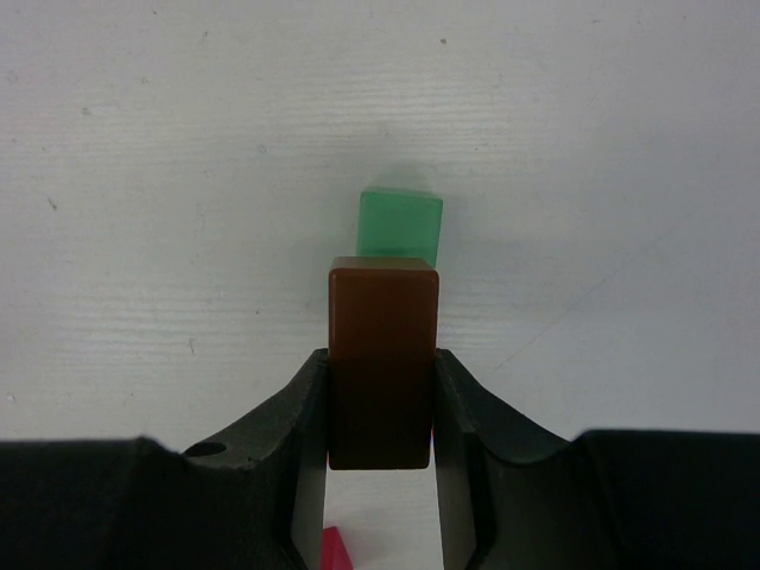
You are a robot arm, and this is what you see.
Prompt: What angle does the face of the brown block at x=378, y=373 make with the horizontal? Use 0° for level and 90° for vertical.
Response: 7 degrees

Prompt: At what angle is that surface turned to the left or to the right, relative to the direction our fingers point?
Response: right by 6 degrees

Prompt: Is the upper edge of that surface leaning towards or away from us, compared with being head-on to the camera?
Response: towards

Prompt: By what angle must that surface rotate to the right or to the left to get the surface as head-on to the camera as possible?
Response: turn it left by 4 degrees

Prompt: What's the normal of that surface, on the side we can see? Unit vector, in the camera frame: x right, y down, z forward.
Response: [0.06, 0.14, -0.99]

